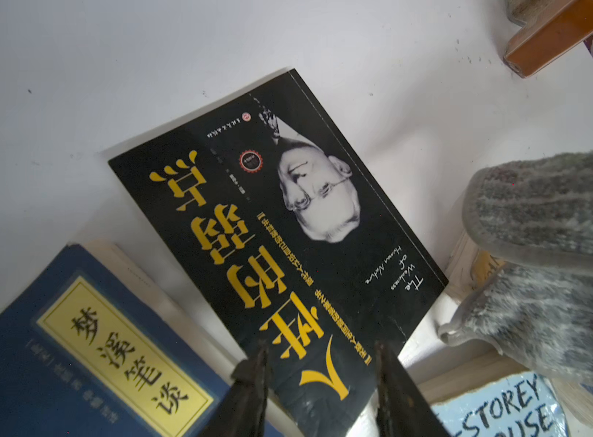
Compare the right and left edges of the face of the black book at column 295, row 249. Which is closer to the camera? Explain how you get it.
Normal (right, down, forward): x=0.24, y=-0.21, z=-0.95
Result: The left edge.

